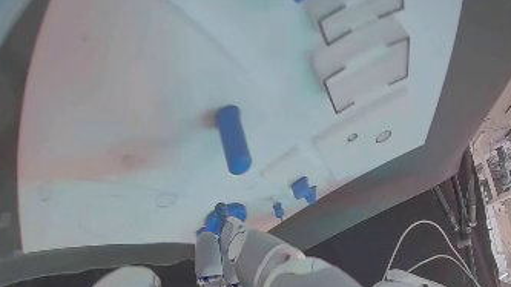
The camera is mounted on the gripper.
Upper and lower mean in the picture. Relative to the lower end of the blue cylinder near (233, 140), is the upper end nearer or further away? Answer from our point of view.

Further away

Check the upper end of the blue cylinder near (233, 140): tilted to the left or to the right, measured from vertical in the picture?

To the left

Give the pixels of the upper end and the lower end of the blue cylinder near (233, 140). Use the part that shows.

(225, 107) and (242, 173)

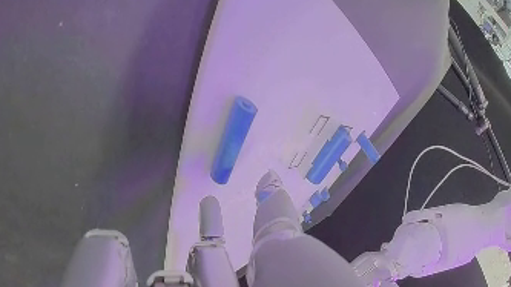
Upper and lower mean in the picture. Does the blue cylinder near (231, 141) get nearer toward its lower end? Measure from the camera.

No

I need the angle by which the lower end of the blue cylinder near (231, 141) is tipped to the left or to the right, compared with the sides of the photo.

21° to the left

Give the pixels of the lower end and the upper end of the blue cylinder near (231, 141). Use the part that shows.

(216, 182) and (247, 99)

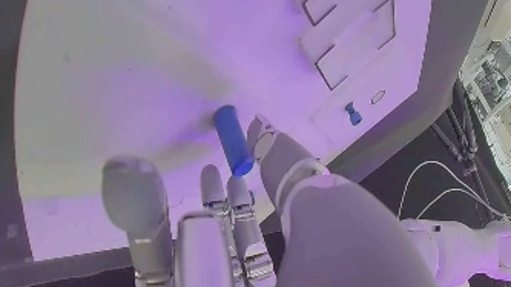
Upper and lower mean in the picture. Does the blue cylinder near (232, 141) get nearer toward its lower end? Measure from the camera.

Yes

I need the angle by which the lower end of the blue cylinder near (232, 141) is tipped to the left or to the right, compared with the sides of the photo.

19° to the right

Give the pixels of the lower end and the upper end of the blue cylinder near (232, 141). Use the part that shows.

(244, 174) and (221, 107)

